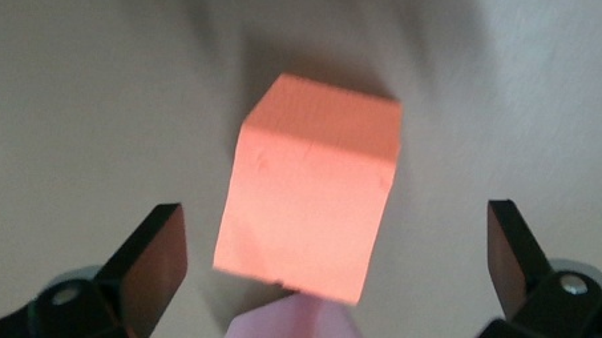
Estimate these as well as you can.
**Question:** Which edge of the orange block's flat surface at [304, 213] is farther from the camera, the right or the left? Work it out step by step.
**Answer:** Normal (right, down, forward): [-0.23, 0.46, -0.86]
Result: Left

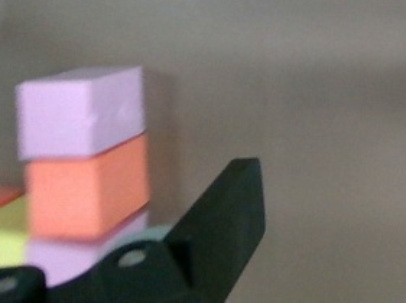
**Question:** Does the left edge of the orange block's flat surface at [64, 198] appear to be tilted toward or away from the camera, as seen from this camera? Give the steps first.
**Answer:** Normal (right, down, forward): [-0.47, 0.33, -0.82]
Result: Away

